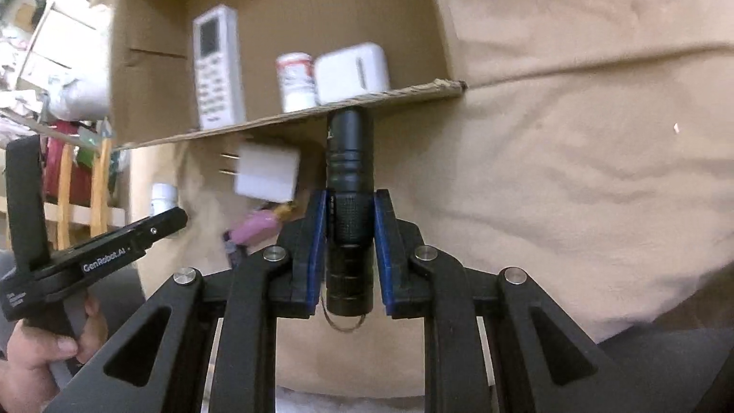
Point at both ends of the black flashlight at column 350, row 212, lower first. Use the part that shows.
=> column 351, row 316 and column 350, row 107
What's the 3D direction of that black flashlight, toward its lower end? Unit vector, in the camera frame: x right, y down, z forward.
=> (0.01, 1.00, -0.01)
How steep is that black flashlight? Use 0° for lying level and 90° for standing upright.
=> 1 degree
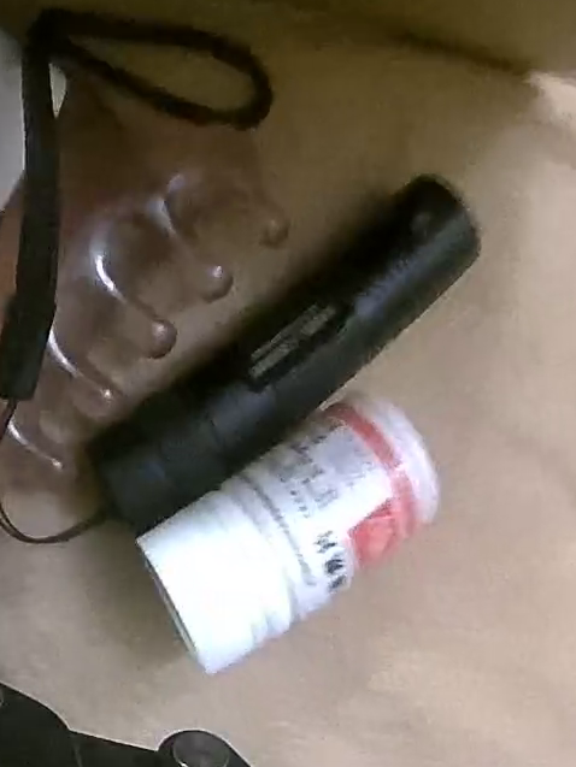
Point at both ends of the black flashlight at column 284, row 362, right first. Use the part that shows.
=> column 460, row 193 and column 88, row 515
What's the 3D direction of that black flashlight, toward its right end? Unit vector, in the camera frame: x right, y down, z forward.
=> (0.76, -0.59, 0.25)
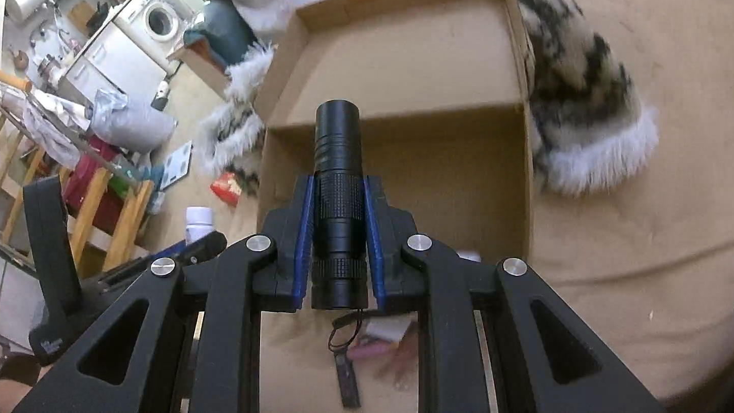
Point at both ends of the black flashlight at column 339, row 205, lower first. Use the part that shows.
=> column 338, row 309 and column 340, row 100
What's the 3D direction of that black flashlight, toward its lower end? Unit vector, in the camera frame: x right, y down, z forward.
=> (0.02, 0.97, -0.24)
